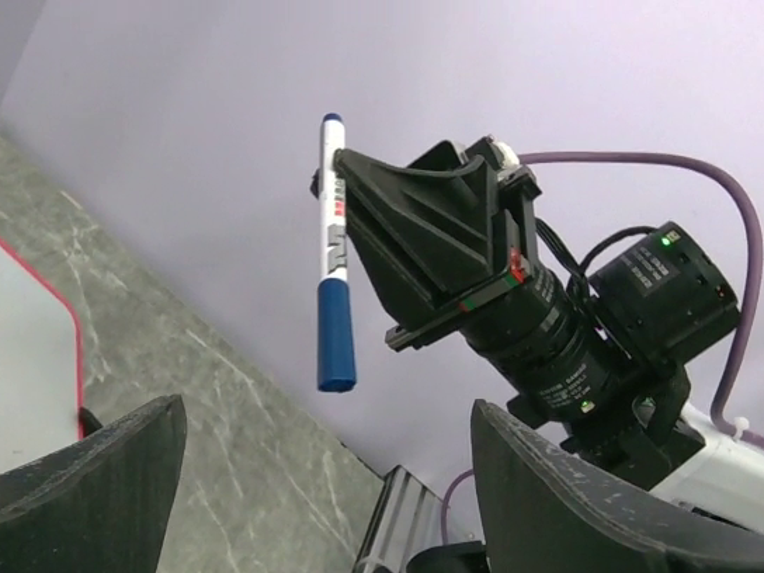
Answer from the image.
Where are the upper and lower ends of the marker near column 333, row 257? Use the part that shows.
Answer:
column 327, row 114 and column 338, row 392
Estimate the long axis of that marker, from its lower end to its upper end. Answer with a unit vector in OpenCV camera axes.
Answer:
x=-0.08, y=-0.76, z=0.65
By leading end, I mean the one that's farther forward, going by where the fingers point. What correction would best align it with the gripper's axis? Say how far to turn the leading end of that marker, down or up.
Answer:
Turn it 3° down.
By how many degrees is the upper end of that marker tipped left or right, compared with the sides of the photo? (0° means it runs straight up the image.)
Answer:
2° left.
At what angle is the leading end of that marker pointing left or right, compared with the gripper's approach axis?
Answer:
3° left.
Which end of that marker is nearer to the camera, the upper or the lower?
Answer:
The lower end.
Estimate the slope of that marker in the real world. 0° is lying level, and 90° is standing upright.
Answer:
15°.
